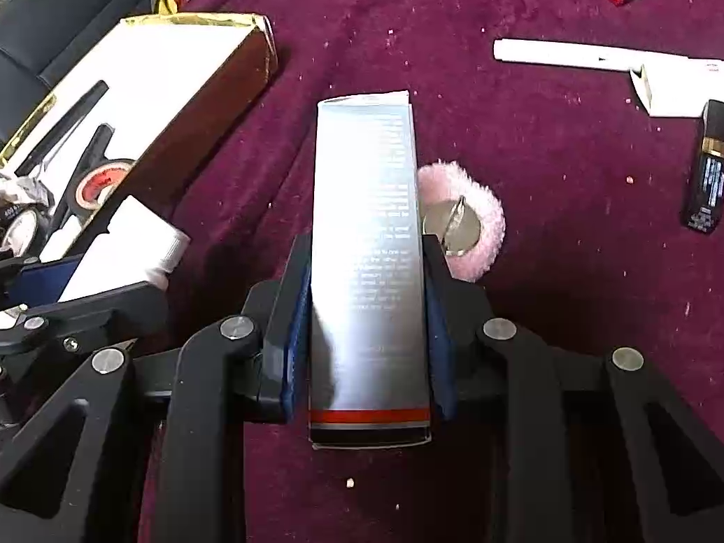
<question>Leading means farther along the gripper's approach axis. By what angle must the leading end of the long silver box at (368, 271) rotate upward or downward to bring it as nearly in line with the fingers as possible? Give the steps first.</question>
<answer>Ends: upper (367, 92); lower (368, 447)
Axis, lower to upper (right, down, forward): (0.00, -0.98, 0.18)
Fingers: (0.00, -0.55, 0.84)
Result: turn it down by 47°</answer>
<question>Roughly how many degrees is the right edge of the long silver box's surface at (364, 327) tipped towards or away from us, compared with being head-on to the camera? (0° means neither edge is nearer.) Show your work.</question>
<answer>Normal (right, down, forward): (-0.07, -0.14, -0.99)
Result: towards by 4°</answer>
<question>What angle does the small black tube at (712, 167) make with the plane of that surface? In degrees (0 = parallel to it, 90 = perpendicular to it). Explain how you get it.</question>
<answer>Ends: upper (720, 100); lower (699, 232)
Axis, lower to upper (right, down, forward): (0.58, -0.80, 0.14)
Other normal: (-0.07, -0.14, -0.99)
Result: 4°</answer>
